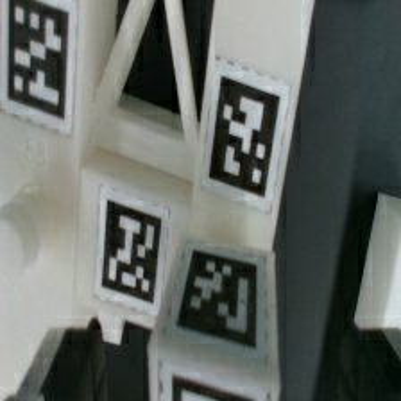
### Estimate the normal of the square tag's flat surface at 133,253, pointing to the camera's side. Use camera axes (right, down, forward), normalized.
(-0.05, 0.31, -0.95)

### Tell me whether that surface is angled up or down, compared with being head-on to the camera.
Down.

